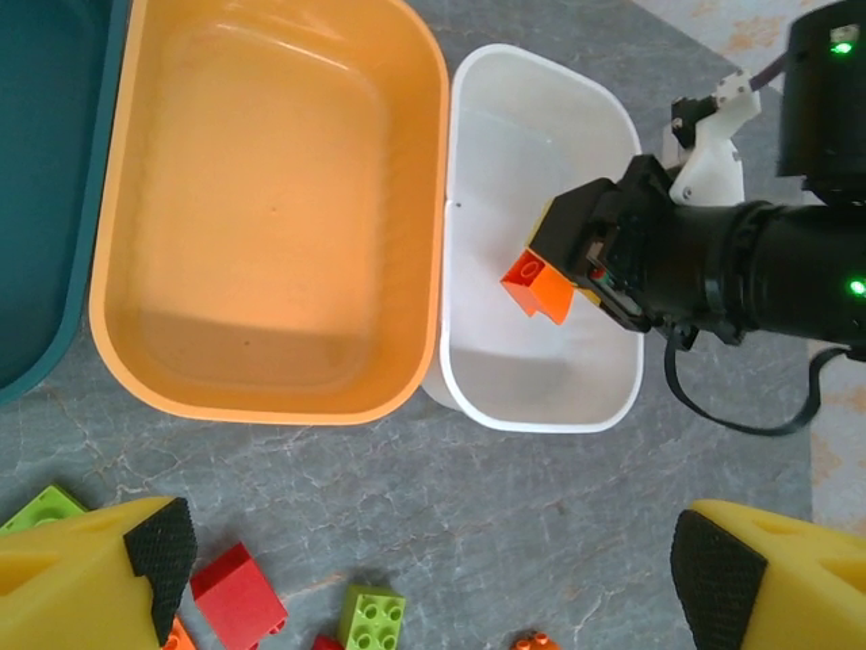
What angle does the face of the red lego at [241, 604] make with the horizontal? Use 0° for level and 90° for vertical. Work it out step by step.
Normal (right, down, forward): [0.47, -0.11, -0.88]
Up: [0.49, -0.09, -0.87]
Result: 2 degrees
